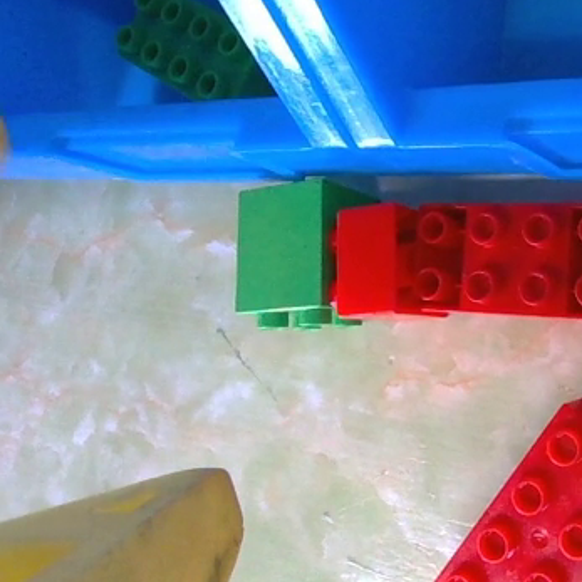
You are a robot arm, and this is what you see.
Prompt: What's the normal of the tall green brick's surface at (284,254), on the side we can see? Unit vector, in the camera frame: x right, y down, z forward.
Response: (-0.64, -0.07, -0.76)

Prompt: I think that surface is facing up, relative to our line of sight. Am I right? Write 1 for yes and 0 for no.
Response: 1

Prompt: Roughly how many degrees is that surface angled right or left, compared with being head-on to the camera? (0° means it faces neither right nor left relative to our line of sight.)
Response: left by 41 degrees

